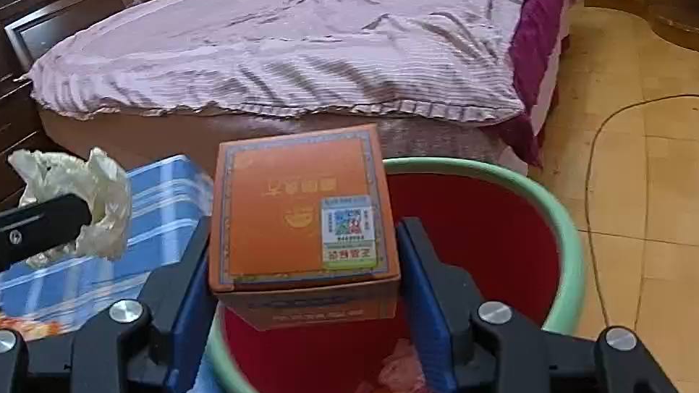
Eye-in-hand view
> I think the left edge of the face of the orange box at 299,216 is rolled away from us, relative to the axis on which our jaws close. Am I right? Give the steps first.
Normal (right, down, forward): [-0.06, -0.39, -0.92]
Line between the fingertips: [1.00, -0.01, 0.10]
Result: Yep.
